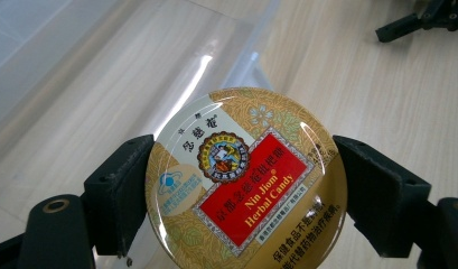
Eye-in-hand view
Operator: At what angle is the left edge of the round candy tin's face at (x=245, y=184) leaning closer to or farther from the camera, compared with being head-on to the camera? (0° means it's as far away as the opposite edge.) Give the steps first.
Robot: Normal (right, down, forward): x=0.06, y=-0.22, z=-0.97
Result: 7 deg closer.
